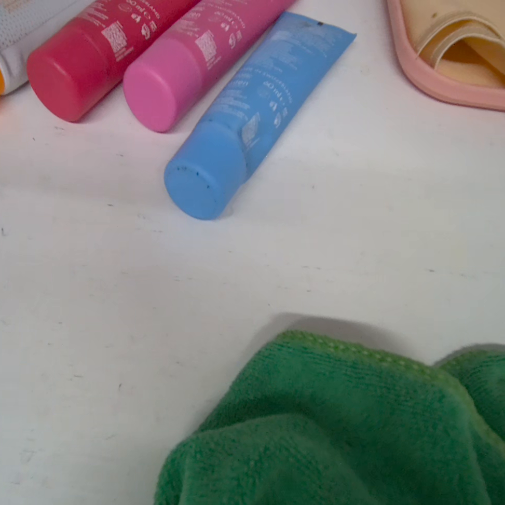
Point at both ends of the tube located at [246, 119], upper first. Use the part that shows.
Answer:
[329, 3] and [182, 210]
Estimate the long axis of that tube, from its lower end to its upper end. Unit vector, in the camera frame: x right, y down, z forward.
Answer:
(0.40, -0.69, 0.60)
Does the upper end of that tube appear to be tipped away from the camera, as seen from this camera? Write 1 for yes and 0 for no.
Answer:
1
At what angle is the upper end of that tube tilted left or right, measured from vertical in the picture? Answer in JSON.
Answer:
{"direction": "right", "degrees": 35}
